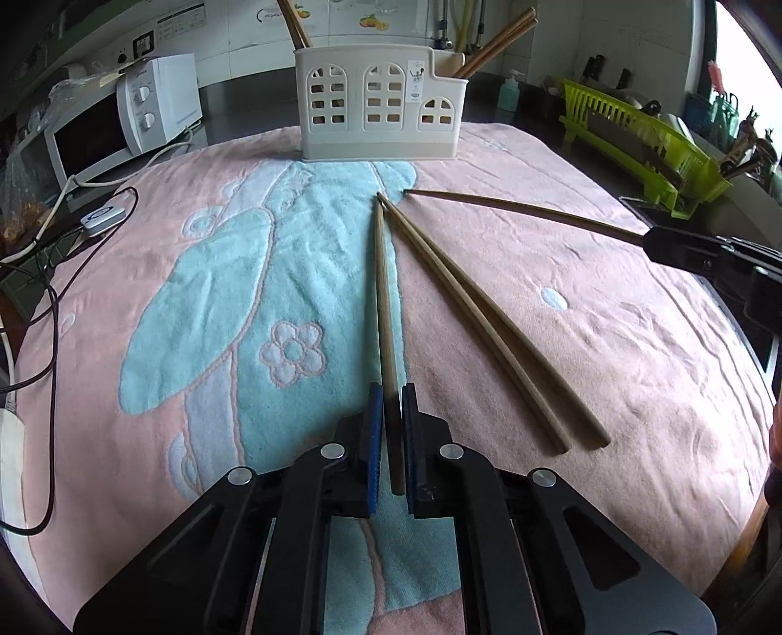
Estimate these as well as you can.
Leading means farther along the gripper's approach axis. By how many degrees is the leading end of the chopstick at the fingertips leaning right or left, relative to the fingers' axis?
5 degrees left.

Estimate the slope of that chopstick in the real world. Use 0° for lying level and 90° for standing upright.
3 degrees.

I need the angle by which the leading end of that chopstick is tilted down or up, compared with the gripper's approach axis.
33 degrees up.

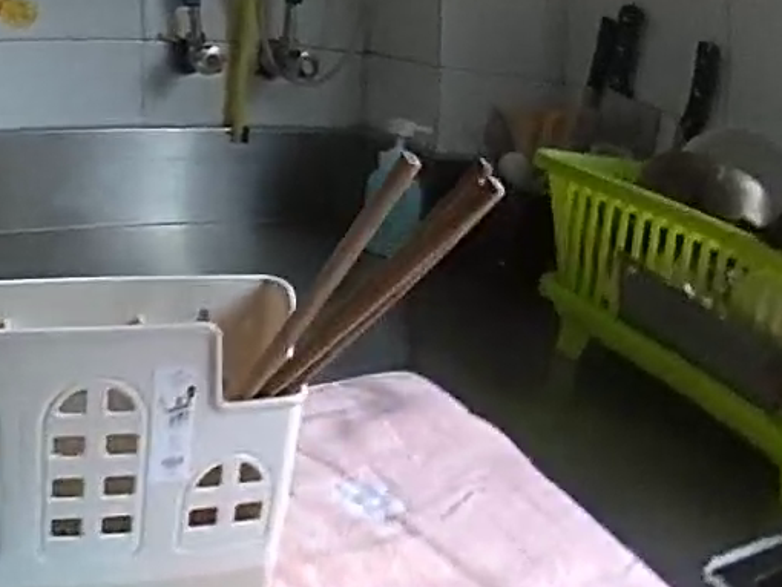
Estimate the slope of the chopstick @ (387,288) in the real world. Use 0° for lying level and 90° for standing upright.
53 degrees.

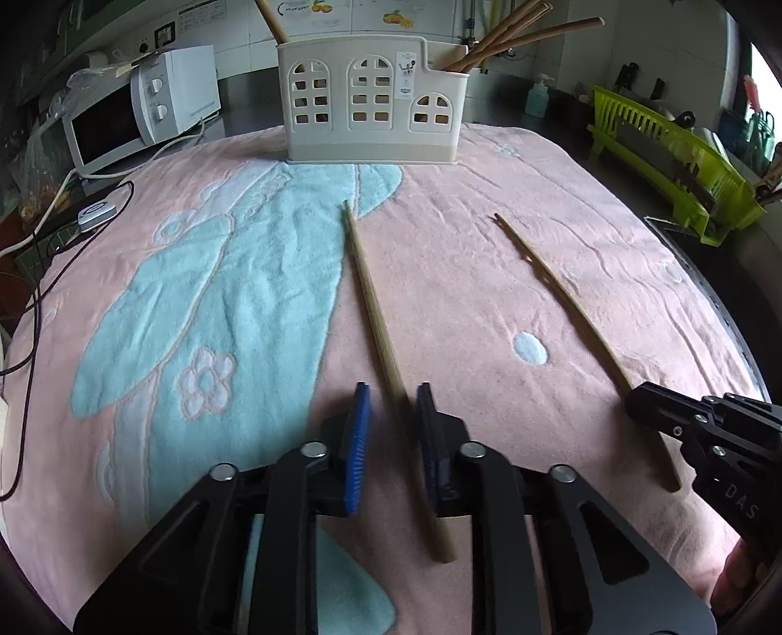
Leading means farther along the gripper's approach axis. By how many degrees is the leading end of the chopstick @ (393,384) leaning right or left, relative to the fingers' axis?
17 degrees left.

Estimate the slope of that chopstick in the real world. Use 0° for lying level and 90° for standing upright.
2 degrees.

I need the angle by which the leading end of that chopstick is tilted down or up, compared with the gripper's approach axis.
38 degrees up.

